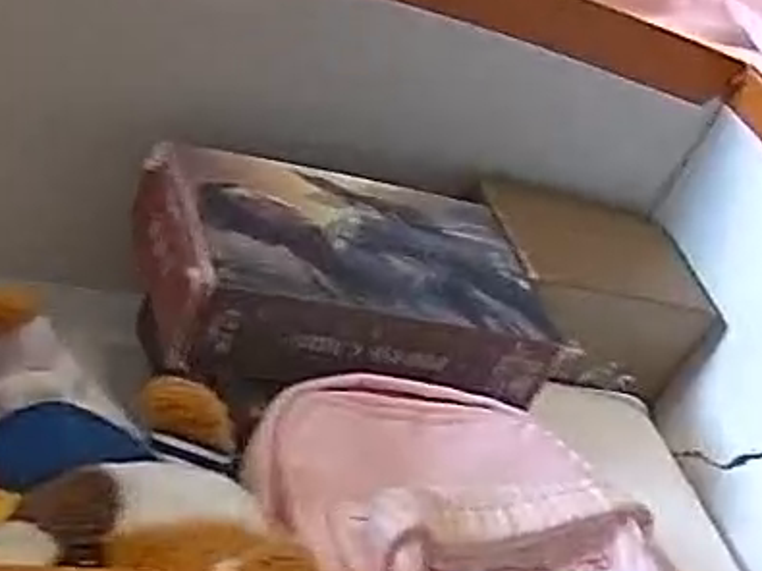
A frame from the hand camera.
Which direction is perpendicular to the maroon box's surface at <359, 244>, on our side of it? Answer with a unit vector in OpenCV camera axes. x=0.39, y=-0.77, z=-0.50
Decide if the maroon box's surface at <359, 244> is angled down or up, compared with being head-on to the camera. up
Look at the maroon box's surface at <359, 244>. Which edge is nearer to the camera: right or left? the left edge
